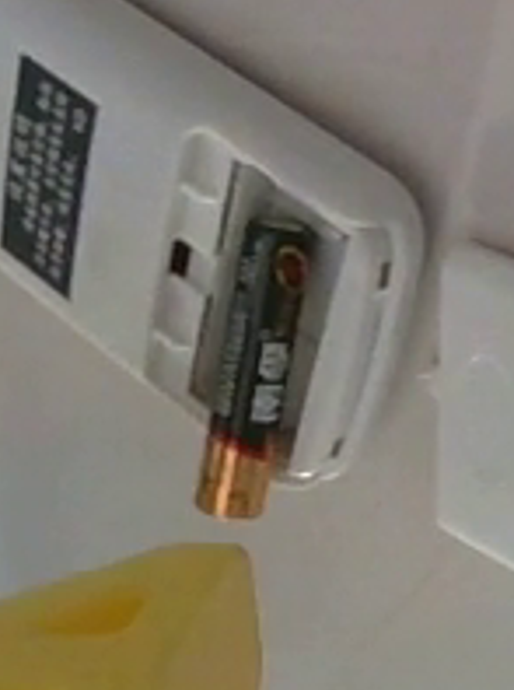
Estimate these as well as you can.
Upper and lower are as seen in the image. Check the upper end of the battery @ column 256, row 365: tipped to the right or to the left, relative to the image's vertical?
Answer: to the right
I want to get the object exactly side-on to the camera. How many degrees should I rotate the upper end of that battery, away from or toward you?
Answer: turn it 22 degrees away from me
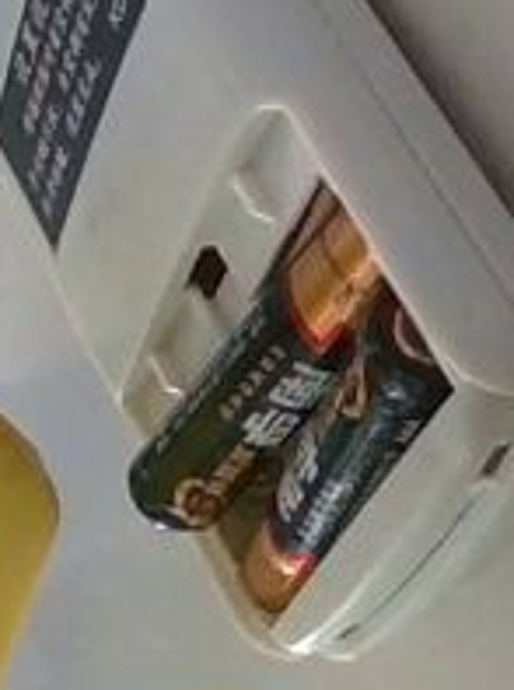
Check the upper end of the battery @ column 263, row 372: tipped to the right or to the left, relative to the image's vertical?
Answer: to the right
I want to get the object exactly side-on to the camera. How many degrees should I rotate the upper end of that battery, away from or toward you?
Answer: turn it 48 degrees away from me
